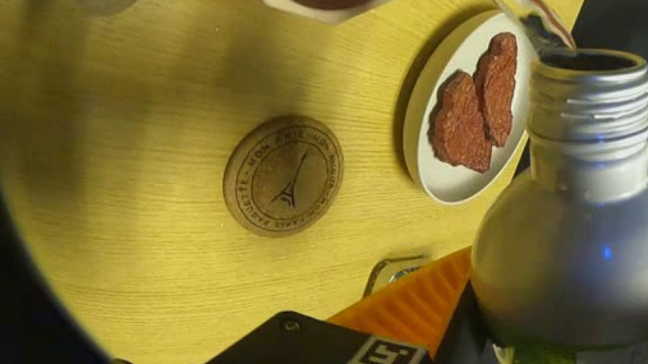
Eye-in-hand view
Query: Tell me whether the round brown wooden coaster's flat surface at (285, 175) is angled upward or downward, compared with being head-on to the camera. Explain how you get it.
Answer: Normal (right, down, forward): [0.60, 0.38, -0.70]
Result: downward
